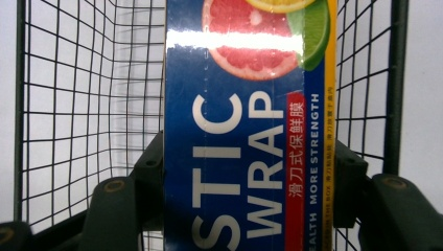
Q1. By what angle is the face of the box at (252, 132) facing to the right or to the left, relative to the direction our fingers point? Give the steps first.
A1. Normal (right, down, forward): (-0.03, 0.02, -1.00)
Fingers: (-0.01, -0.31, 0.95)
Result: 2 degrees left

